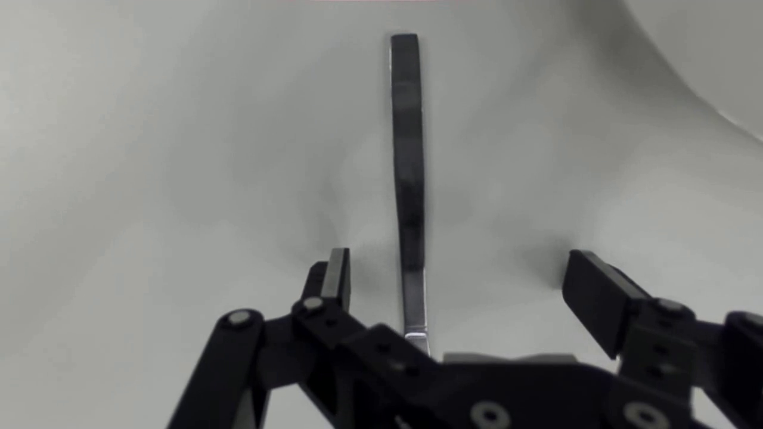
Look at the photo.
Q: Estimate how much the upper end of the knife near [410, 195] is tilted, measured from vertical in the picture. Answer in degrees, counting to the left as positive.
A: 2
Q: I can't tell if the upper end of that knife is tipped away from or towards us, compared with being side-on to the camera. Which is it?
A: towards
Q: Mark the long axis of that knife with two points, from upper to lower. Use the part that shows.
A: [404, 33] and [416, 353]
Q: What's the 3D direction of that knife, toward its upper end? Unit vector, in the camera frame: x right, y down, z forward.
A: (-0.05, -0.98, -0.21)
